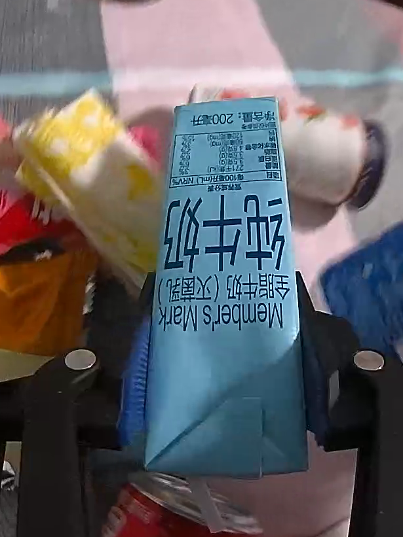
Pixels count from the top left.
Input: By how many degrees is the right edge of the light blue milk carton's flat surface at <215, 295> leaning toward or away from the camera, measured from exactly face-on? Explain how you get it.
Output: Normal (right, down, forward): (-0.18, -0.42, -0.89)
Result: 9° toward the camera
